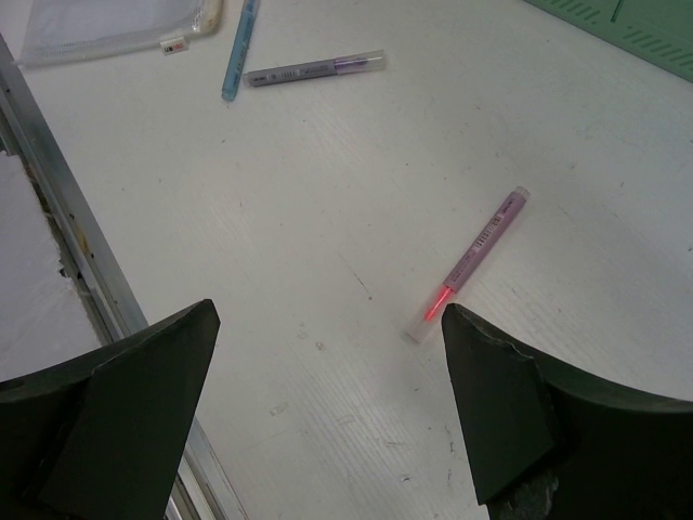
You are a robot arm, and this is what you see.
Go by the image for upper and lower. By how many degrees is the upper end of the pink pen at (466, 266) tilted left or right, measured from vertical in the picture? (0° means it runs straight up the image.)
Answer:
Right by 37 degrees.
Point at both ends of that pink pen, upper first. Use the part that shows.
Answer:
(525, 189) and (411, 338)
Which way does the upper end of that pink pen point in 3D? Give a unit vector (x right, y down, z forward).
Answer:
x=0.60, y=-0.80, z=-0.03
